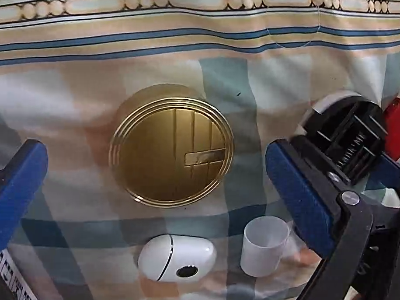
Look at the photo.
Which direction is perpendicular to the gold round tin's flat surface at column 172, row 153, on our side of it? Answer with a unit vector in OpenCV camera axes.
[0.24, 0.41, -0.88]

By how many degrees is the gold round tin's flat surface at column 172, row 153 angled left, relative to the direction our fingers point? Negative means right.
-4

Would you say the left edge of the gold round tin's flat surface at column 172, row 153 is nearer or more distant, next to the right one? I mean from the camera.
nearer

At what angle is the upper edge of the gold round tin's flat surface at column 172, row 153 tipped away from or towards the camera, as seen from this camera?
25 deg towards

